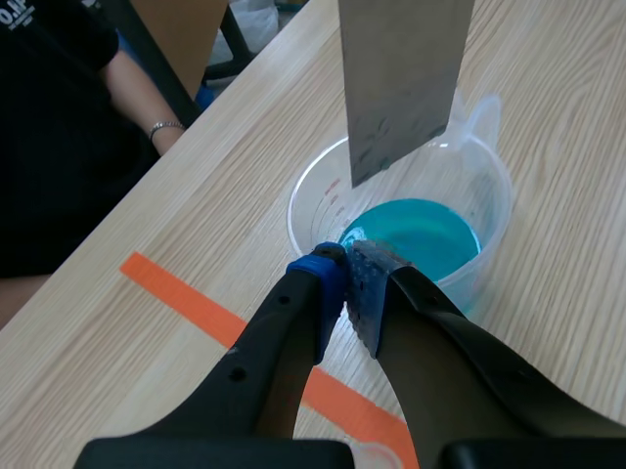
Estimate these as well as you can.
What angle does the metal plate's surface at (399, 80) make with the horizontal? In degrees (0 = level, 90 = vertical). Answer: 85°.
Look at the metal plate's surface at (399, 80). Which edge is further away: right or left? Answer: Right.
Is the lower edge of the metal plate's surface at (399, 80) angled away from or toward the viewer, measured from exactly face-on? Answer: Away.
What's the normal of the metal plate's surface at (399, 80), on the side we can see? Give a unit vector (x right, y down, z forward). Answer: [0.52, 0.67, -0.53]
